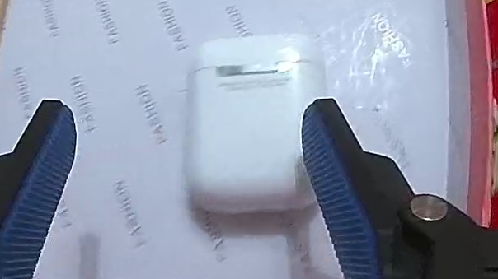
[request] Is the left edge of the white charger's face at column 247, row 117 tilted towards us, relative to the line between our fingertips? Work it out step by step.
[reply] Normal (right, down, forward): (-0.12, -0.21, -0.97)
Line between the fingertips: (0.99, -0.02, 0.12)
Result: No
